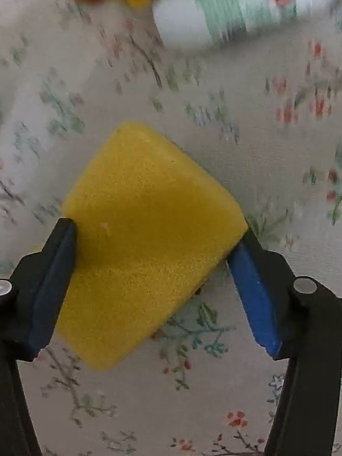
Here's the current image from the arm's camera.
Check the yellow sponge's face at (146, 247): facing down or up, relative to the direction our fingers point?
Up
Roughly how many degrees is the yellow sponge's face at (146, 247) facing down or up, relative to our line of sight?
Down by 11°
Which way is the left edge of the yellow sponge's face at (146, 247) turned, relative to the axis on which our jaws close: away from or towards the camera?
Away
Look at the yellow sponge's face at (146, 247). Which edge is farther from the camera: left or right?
Left
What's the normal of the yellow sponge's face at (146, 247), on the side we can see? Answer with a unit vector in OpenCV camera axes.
(-0.22, 0.14, -0.97)
